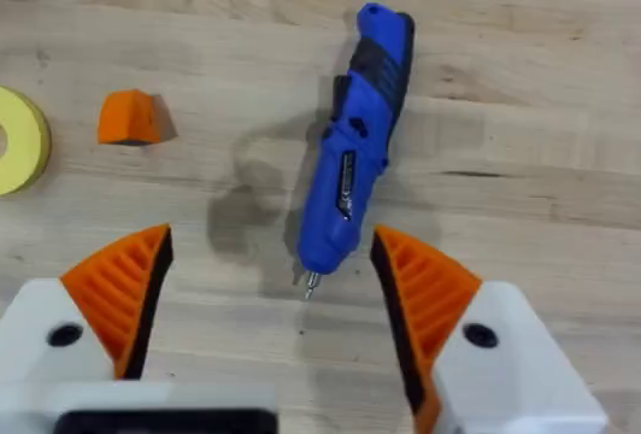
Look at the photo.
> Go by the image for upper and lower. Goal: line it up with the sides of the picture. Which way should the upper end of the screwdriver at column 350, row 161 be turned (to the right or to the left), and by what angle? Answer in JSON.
{"turn": "left", "degrees": 17}
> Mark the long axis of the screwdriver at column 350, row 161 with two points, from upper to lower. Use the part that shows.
column 395, row 7 and column 308, row 300
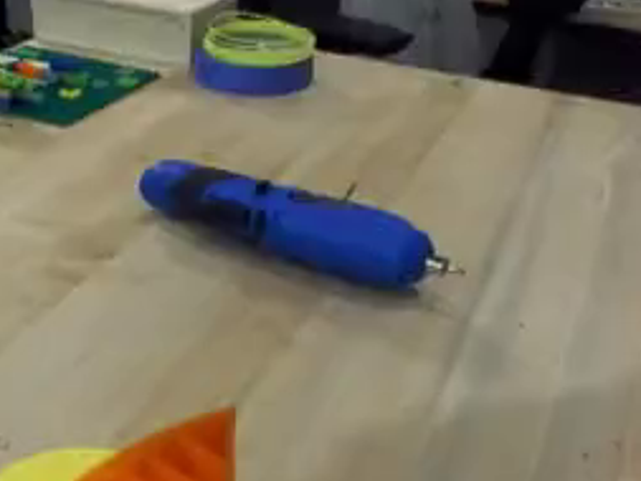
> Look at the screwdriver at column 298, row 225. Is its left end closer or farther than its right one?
farther
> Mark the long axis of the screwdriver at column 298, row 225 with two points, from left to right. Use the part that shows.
column 141, row 177 and column 456, row 274
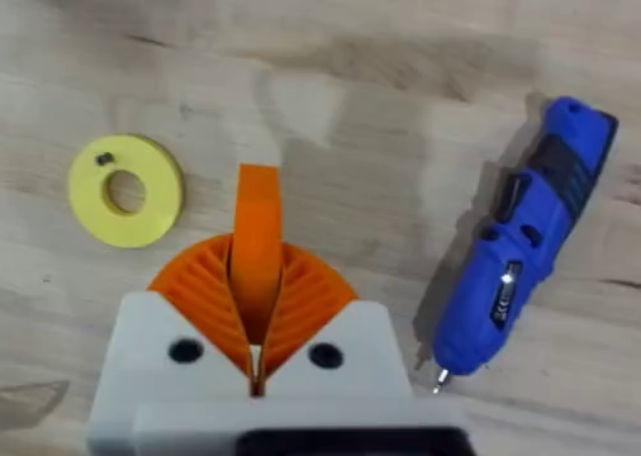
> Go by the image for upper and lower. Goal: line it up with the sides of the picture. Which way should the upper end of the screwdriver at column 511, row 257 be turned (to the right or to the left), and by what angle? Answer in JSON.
{"turn": "left", "degrees": 29}
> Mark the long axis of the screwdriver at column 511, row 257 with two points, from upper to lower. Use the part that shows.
column 597, row 104 and column 434, row 393
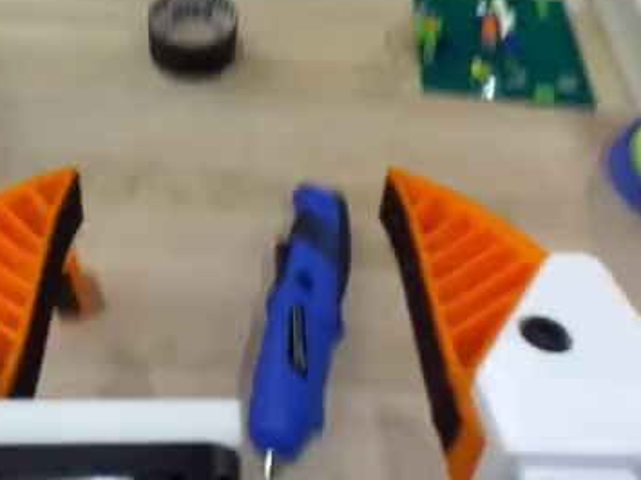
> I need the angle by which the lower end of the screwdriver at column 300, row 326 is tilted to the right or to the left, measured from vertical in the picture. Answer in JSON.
{"direction": "left", "degrees": 12}
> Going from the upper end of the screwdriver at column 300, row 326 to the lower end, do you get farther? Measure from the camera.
no
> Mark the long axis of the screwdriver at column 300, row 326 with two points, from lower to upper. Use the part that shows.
column 268, row 479 and column 328, row 188
